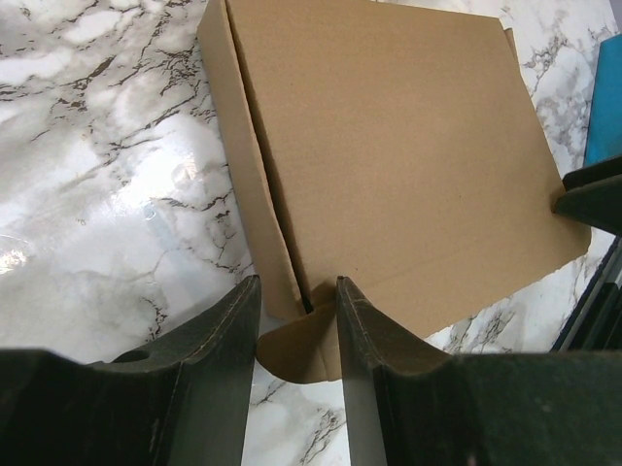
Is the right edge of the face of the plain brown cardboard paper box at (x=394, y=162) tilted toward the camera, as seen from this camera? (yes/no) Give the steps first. Normal (right, down, forward): (0.45, -0.16, -0.88)
Result: No
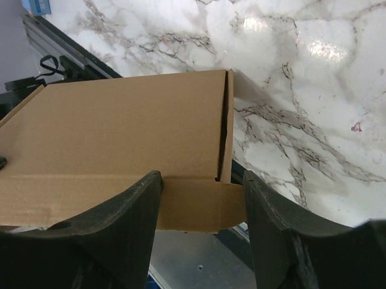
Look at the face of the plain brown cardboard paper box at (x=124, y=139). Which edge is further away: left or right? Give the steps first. Normal (right, down, forward): (-0.17, -0.71, -0.68)
Result: Left
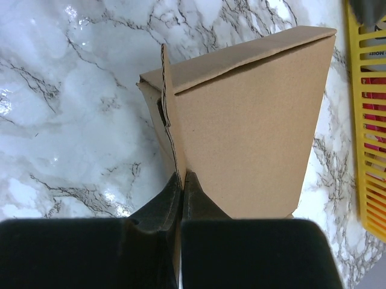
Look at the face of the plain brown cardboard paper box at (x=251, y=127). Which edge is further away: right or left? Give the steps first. Normal (right, down, forward): (0.52, 0.45, -0.72)
Result: Right
